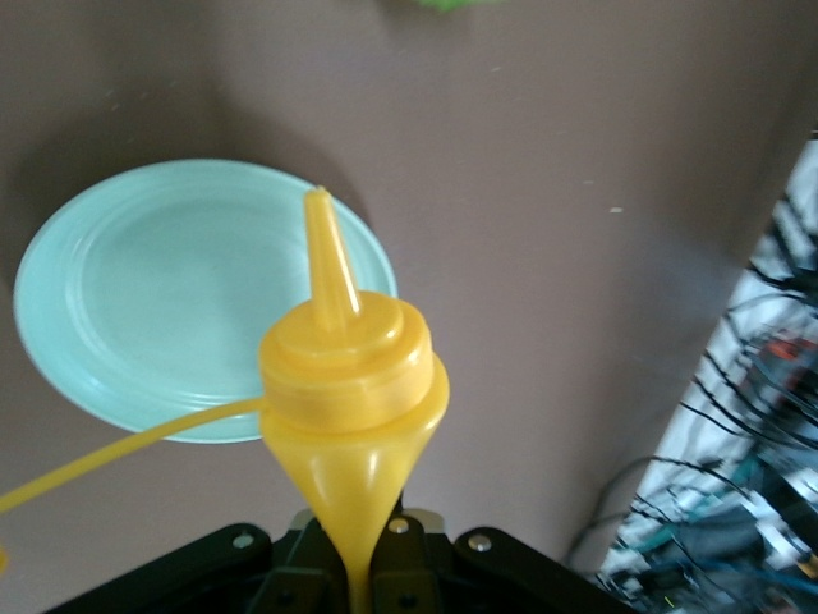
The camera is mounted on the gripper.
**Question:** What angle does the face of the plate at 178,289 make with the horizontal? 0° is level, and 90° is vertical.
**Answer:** 2 degrees

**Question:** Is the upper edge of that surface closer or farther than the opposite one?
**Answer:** closer

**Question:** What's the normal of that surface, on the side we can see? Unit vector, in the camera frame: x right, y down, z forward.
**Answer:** (0.28, 0.63, -0.72)

